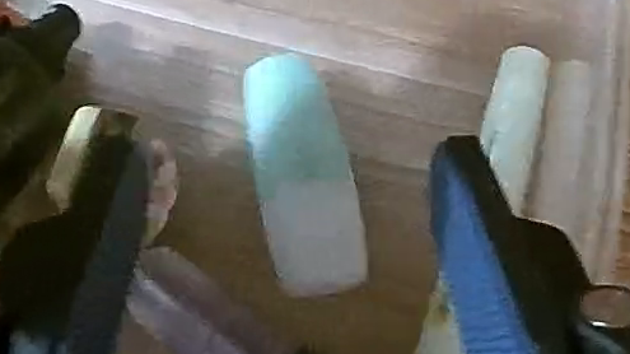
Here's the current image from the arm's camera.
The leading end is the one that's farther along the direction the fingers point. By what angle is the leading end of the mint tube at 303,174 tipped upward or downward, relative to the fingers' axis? up by 27 degrees
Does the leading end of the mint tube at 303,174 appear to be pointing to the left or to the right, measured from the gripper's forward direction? left
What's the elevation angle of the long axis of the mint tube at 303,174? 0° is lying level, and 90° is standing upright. 3 degrees
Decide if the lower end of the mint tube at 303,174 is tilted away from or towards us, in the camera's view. towards
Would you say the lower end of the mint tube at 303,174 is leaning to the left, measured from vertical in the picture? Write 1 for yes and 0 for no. 0
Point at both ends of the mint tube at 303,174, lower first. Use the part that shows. 332,294 and 275,54
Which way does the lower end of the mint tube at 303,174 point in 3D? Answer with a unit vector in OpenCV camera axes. [0.21, 0.83, -0.52]
